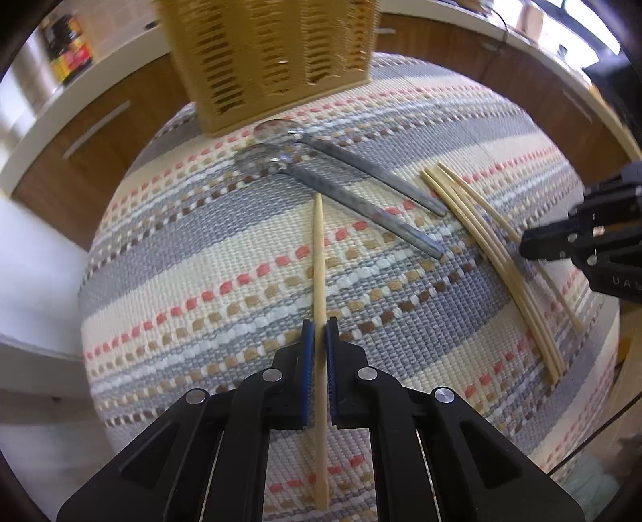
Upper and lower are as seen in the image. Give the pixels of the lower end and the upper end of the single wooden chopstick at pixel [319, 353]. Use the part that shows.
[321, 510] and [318, 192]

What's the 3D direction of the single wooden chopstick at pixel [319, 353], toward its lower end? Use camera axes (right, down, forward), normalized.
x=0.01, y=0.94, z=-0.34

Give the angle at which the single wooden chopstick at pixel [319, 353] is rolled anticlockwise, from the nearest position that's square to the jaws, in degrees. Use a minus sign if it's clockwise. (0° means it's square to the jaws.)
1

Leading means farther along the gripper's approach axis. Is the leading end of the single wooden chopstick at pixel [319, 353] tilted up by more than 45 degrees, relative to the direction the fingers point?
yes

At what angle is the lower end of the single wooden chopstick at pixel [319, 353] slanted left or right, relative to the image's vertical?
1 degree right

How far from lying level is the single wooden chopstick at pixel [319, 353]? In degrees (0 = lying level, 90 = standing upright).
0 degrees

